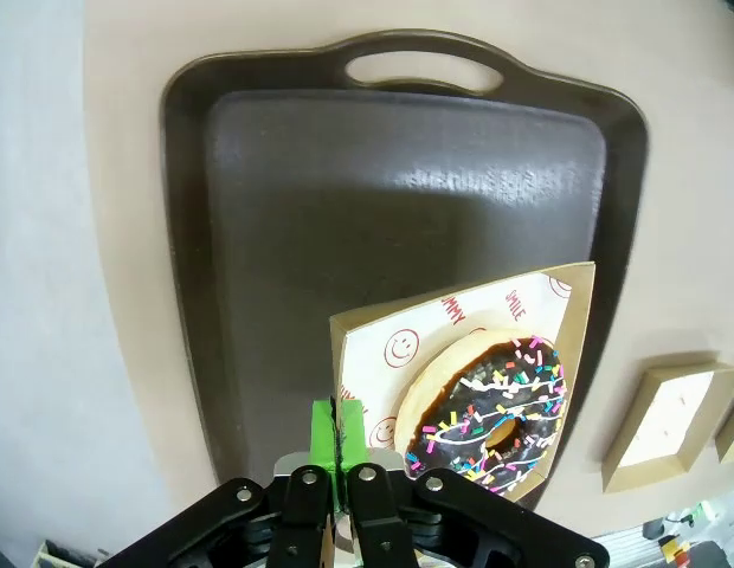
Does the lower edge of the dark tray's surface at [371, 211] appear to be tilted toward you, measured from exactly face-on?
no
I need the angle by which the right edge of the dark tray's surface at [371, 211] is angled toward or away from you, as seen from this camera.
5° away
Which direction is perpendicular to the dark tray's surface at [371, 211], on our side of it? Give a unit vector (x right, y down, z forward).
[0.07, 0.41, -0.91]
